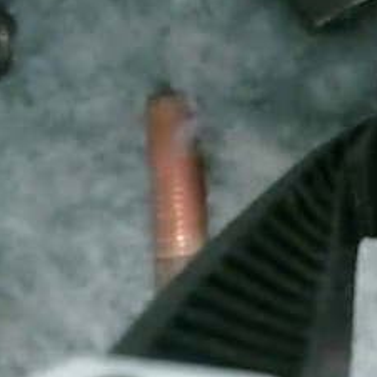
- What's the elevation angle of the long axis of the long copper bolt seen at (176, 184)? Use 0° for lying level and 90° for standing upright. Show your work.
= Ends: upper (172, 90); lower (181, 283)
Axis, lower to upper (right, down, forward): x=-0.09, y=-0.99, z=-0.09
Up: x=-0.41, y=0.20, z=-0.89
Result: 5°
